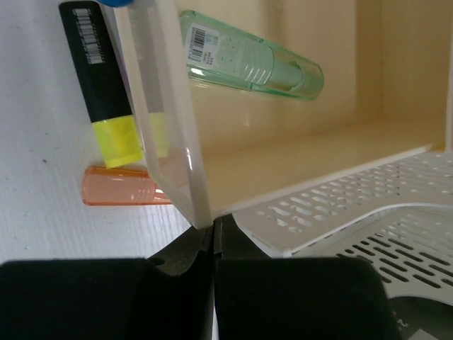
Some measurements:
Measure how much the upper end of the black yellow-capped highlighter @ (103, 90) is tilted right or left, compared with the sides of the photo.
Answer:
left by 17 deg
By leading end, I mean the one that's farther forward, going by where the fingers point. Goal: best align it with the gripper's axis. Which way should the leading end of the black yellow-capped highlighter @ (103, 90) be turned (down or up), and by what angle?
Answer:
turn it down by 53 deg
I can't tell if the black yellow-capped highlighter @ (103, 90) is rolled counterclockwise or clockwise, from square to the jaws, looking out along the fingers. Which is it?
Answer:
counterclockwise
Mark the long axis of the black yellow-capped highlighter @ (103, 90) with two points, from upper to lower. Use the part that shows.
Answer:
(76, 1) and (125, 164)
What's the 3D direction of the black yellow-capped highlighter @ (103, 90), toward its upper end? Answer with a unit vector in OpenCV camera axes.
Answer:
(-0.21, -0.95, -0.21)
